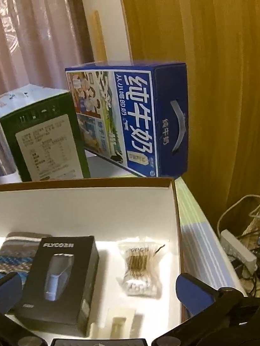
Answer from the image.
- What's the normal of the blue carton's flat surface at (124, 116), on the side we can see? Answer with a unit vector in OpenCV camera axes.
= [-0.74, 0.41, -0.53]
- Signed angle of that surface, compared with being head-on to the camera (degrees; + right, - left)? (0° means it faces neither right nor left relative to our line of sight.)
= -51
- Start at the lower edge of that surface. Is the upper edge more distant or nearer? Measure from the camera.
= nearer
